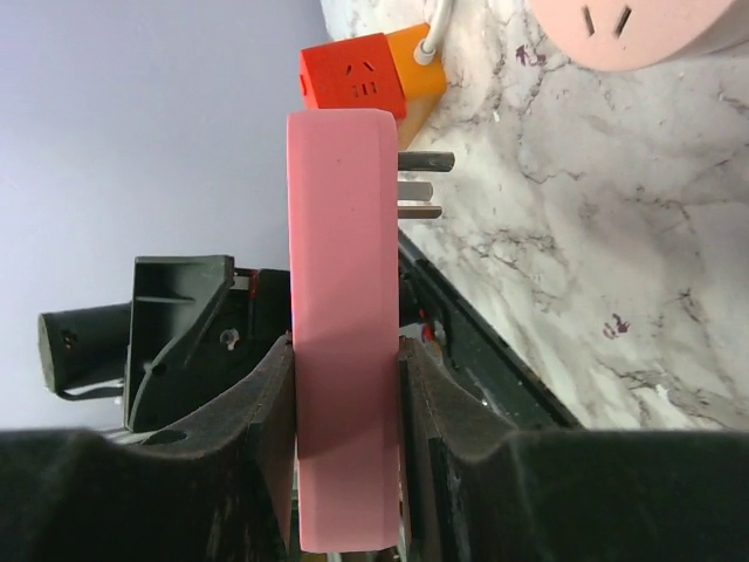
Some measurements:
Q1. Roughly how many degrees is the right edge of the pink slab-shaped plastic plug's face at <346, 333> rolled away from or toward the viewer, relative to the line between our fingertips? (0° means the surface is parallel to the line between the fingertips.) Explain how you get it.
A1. Normal (right, down, forward): x=0.04, y=0.09, z=-0.99
Line between the fingertips: x=1.00, y=-0.02, z=-0.02
Result: 3 deg away.

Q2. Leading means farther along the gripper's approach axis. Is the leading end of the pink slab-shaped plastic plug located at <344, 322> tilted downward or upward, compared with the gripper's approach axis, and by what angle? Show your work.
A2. Ends: upper <343, 108>; lower <347, 551>
Axis, lower to upper (right, down, forward): x=0.00, y=-1.00, z=-0.09
Fingers: x=0.00, y=-0.76, z=0.65
Result: 46 deg up.

